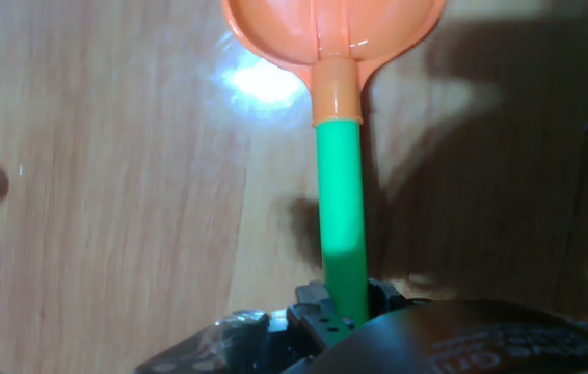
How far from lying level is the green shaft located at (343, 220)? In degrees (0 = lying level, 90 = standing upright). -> 21 degrees.
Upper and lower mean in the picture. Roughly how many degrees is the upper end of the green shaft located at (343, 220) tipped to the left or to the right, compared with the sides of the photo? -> Left by 4 degrees.
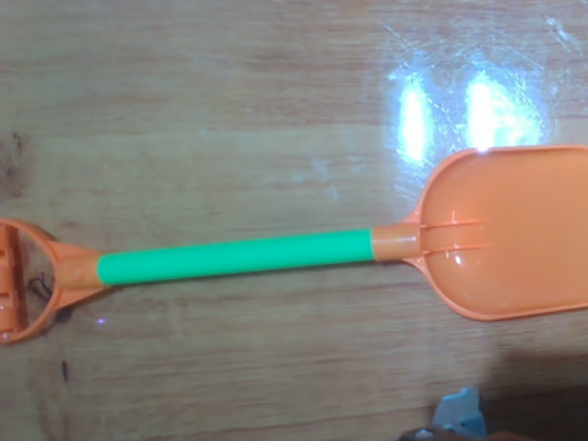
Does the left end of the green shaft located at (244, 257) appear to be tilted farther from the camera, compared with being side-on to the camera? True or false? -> True.
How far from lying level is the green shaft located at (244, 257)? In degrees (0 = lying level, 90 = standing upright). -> 4 degrees.
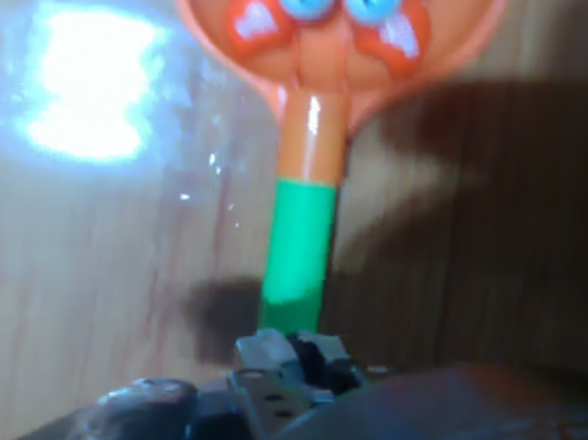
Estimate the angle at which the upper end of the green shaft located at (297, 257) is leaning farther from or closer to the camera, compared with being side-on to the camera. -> Closer by 12 degrees.
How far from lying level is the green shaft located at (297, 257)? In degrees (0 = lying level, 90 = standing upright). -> 0 degrees.
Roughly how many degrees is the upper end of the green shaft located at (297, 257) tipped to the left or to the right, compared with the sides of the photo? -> Right by 7 degrees.
